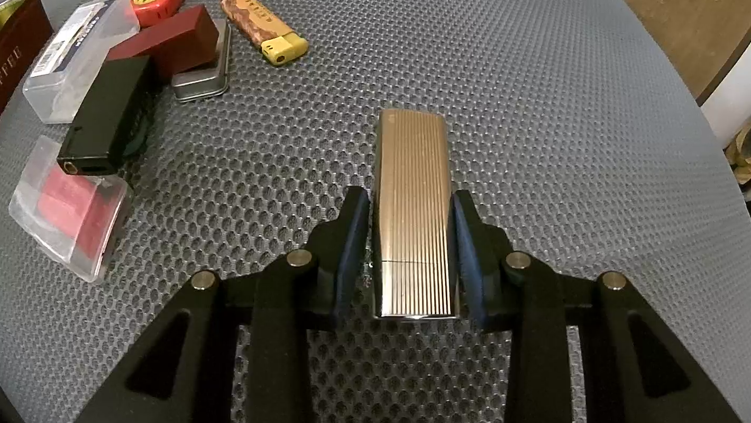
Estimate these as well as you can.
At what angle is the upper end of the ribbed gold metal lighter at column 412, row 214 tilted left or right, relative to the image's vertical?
1 degree left
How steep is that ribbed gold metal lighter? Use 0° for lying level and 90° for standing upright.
0 degrees
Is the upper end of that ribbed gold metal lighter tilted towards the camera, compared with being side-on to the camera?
no
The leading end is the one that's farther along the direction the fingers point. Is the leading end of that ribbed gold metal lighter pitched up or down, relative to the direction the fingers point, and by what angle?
37 degrees up
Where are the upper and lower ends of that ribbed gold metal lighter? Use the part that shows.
column 411, row 109 and column 413, row 318
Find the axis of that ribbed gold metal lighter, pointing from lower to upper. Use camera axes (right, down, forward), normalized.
[0.04, -0.94, 0.33]
